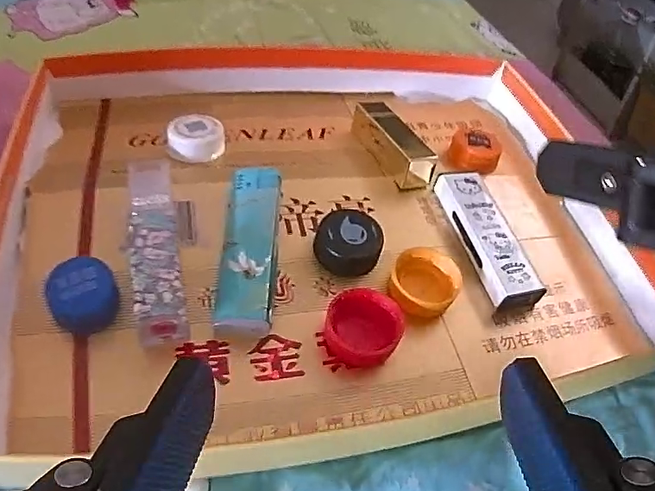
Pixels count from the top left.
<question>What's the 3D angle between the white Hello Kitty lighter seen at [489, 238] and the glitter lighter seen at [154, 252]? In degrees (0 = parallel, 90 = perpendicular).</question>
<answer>2 degrees</answer>
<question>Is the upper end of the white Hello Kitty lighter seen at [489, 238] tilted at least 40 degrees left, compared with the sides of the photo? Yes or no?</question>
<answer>no</answer>
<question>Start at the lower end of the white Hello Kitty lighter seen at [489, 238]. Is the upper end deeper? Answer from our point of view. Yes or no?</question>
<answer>yes</answer>
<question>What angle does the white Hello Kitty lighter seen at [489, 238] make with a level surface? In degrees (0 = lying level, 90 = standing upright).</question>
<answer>3 degrees</answer>
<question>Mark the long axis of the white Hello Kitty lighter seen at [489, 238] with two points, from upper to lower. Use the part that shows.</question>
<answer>[451, 167] and [524, 310]</answer>
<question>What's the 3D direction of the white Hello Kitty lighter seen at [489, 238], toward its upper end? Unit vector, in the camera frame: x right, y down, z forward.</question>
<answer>[-0.23, -0.78, 0.58]</answer>
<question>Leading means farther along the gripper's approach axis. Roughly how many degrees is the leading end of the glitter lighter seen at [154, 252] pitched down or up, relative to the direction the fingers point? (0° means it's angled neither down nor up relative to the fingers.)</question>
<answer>up by 39 degrees</answer>
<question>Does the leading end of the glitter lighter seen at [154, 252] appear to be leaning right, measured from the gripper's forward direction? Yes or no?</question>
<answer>no</answer>
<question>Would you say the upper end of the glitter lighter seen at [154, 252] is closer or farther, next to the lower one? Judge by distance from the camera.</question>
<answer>farther</answer>
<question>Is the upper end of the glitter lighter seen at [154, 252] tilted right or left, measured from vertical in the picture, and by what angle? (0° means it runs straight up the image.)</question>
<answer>left by 4 degrees</answer>
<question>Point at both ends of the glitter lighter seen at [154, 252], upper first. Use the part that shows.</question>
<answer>[149, 161] and [162, 343]</answer>
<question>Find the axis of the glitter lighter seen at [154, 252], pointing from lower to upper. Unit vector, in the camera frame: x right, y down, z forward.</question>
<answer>[-0.25, -0.80, 0.55]</answer>
